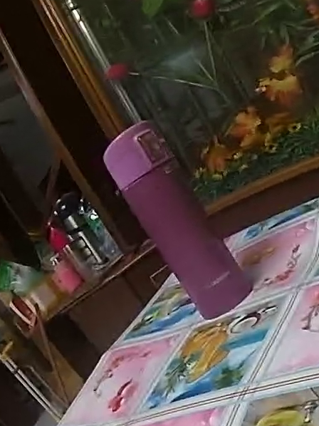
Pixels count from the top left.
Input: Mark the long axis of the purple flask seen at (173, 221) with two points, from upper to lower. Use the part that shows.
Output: (119, 134) and (231, 309)
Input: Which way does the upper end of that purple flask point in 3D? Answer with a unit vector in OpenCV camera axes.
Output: [-0.55, -0.83, -0.10]
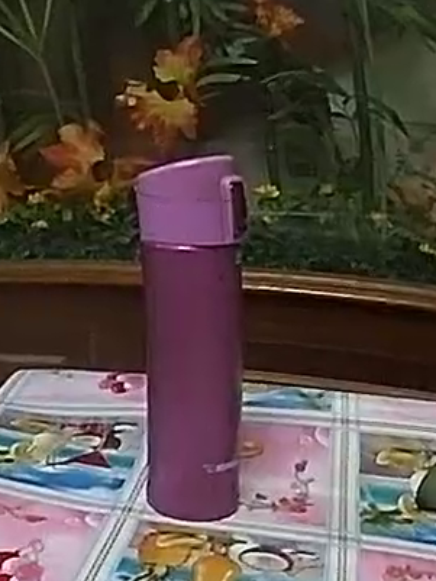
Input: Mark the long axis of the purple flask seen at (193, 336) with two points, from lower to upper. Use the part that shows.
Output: (188, 520) and (186, 154)
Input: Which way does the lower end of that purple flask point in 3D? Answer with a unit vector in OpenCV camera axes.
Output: [-0.03, 0.98, 0.22]
